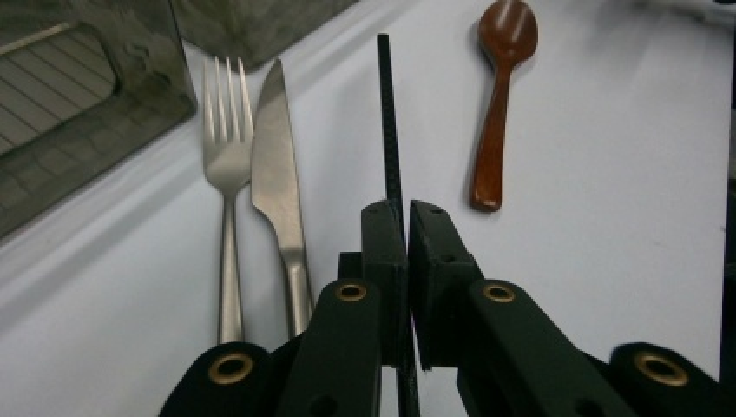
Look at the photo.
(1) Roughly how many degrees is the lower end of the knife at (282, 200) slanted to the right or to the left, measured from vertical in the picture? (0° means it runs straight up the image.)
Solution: to the right by 8°
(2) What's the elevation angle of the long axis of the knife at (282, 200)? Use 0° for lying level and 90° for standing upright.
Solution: 1°
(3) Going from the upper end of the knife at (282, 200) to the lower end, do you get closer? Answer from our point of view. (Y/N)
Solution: Y
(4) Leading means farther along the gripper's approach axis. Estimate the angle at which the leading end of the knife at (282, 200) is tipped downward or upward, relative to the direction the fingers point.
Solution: upward by 42°
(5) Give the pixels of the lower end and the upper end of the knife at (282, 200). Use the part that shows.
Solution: (302, 334) and (262, 60)
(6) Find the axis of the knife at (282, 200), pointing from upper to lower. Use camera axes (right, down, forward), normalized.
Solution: [0.23, 0.84, -0.49]
